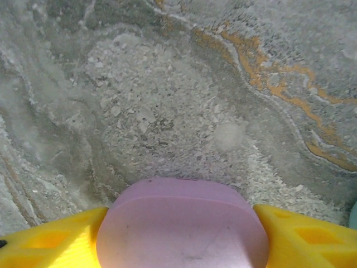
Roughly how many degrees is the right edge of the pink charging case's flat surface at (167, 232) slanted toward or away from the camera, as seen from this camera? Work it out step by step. Normal (right, down, forward): [-0.04, 0.04, -1.00]
Result: 5 deg toward
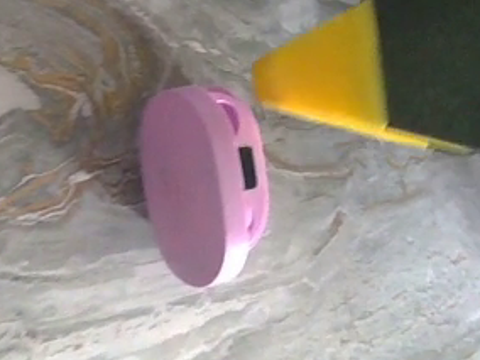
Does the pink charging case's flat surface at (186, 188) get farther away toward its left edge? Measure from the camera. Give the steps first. Normal (right, down, forward): [-0.80, 0.14, -0.58]
Result: Yes
